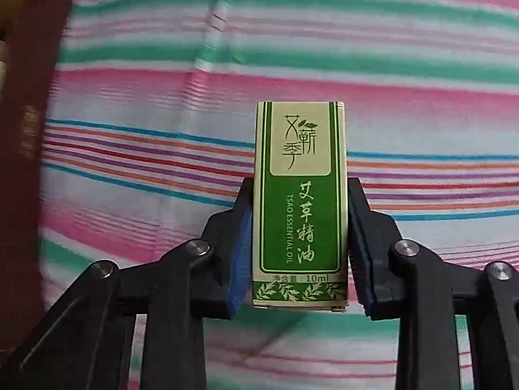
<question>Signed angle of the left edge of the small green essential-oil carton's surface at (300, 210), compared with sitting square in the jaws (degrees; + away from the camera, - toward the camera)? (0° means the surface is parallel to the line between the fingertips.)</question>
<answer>4</answer>
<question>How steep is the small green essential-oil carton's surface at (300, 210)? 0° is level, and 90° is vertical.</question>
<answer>1 degree.</answer>
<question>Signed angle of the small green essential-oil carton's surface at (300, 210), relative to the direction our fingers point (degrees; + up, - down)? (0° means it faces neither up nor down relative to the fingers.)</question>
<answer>41</answer>
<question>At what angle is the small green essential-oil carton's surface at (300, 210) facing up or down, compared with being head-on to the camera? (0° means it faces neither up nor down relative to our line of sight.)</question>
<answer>Up by 7 degrees.</answer>
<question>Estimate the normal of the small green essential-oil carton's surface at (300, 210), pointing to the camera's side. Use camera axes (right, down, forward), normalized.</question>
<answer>x=-0.19, y=-0.16, z=-0.97</answer>
